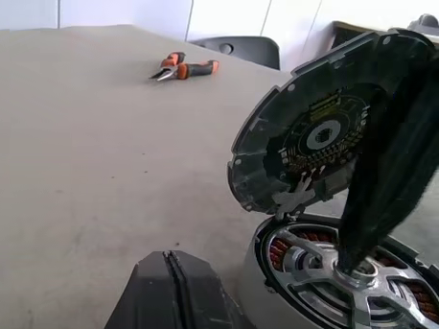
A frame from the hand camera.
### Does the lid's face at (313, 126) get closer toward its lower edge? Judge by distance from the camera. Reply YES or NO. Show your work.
Normal (right, down, forward): x=0.23, y=0.67, z=-0.70
Result: NO

